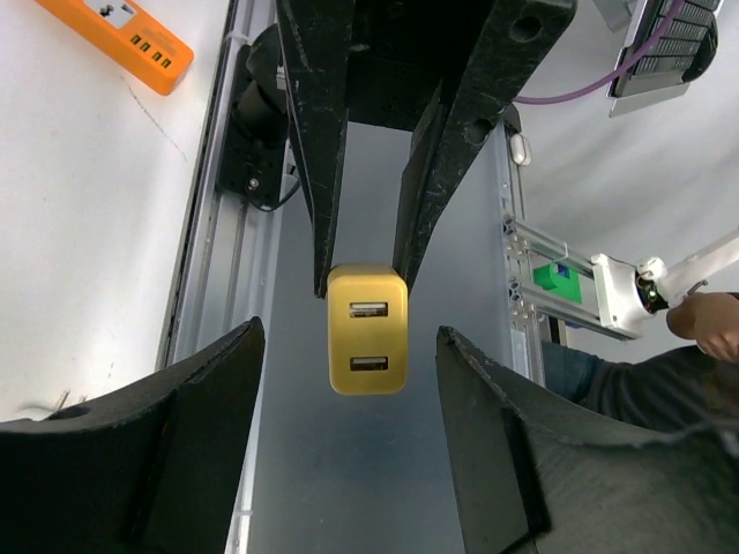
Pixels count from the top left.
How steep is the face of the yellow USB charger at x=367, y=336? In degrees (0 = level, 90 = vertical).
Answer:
42°
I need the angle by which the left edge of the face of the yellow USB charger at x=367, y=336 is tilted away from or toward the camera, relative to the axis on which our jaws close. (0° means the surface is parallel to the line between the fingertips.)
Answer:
Toward the camera by 4°
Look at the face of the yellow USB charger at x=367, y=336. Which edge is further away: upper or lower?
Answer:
The lower edge
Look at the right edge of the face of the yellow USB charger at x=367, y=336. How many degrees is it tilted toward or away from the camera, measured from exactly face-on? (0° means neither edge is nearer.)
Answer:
Away from the camera by 4°
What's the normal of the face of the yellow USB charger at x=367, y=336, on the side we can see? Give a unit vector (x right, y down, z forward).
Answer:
x=0.07, y=0.12, z=-0.99
